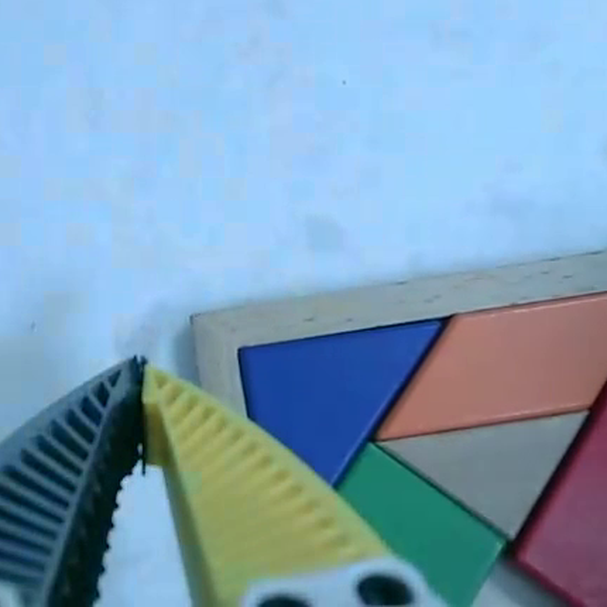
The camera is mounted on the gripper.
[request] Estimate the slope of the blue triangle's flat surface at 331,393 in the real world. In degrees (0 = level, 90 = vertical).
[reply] 1°
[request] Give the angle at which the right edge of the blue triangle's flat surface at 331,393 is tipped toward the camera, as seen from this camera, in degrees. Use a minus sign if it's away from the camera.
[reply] -11
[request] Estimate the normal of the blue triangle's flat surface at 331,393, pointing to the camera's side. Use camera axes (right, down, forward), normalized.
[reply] [0.16, -0.21, -0.96]
